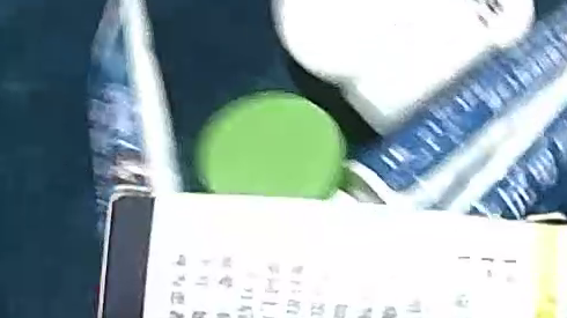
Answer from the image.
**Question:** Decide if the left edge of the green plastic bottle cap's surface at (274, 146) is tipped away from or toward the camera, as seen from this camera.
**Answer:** away

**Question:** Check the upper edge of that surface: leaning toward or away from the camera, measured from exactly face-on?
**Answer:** away

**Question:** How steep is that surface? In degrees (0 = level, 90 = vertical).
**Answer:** 1°

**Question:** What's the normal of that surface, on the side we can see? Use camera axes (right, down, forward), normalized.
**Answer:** (-0.11, -0.48, -0.87)

